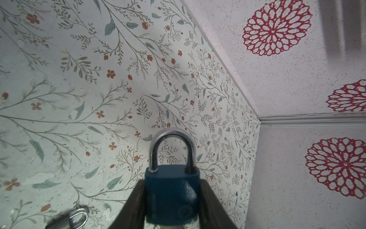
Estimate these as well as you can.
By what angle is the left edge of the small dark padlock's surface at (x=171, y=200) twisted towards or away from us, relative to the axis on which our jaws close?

towards by 2 degrees

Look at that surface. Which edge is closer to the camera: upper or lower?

upper

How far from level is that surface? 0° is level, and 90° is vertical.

36 degrees

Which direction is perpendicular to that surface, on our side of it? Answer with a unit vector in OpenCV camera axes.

x=0.13, y=0.16, z=-0.98

